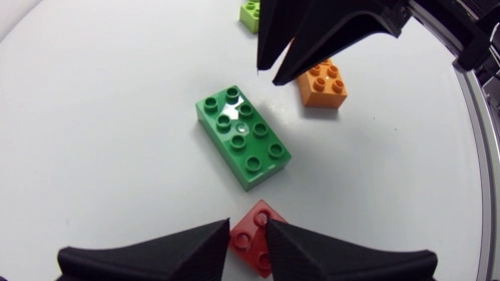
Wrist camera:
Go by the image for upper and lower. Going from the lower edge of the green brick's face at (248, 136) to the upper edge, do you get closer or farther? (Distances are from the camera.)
Farther.
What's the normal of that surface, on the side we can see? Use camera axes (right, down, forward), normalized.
x=0.12, y=-0.46, z=-0.88
